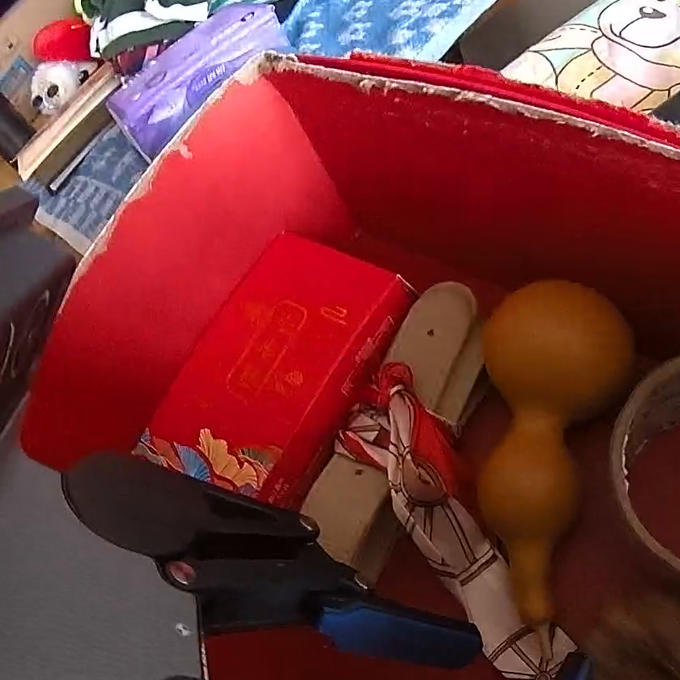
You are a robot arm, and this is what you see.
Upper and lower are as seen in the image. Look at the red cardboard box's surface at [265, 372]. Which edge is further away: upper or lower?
Upper
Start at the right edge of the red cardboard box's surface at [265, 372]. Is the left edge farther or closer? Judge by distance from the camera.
Farther
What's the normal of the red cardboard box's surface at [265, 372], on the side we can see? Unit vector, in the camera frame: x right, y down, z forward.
[-0.41, -0.46, -0.79]
